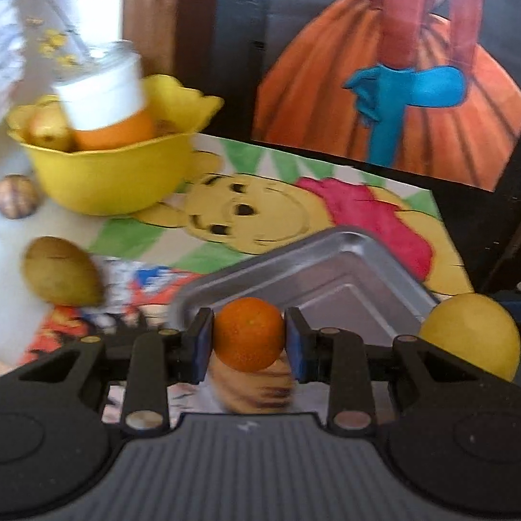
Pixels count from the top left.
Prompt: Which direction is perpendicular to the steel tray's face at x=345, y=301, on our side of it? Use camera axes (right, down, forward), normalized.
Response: x=0.07, y=-0.65, z=-0.76

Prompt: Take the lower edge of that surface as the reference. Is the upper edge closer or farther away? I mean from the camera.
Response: Farther away.

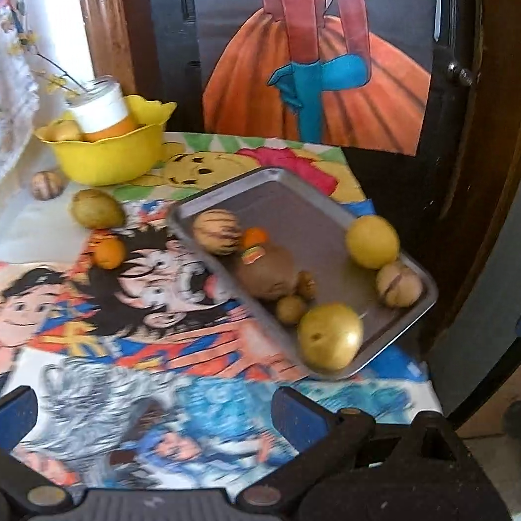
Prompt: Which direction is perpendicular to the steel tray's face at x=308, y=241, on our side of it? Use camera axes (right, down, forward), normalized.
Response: x=0.04, y=-0.71, z=-0.70

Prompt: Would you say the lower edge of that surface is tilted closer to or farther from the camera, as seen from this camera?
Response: Closer to the camera.

